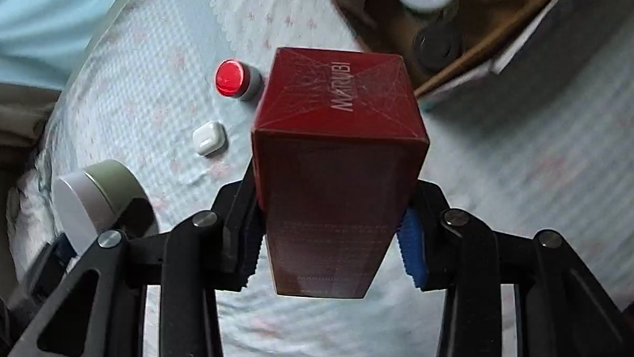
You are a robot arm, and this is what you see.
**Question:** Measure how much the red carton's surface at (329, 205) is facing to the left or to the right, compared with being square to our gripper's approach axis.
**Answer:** Left by 1°

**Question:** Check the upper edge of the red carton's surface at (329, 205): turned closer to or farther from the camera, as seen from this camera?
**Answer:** Closer

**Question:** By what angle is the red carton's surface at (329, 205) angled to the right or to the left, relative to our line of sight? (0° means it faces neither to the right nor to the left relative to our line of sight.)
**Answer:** Left by 1°

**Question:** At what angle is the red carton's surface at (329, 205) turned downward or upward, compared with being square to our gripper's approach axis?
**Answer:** Down by 14°

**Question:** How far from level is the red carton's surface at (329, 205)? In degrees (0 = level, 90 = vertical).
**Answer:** 47°

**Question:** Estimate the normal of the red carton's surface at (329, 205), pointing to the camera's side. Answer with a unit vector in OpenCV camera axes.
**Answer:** [-0.04, 0.73, -0.68]

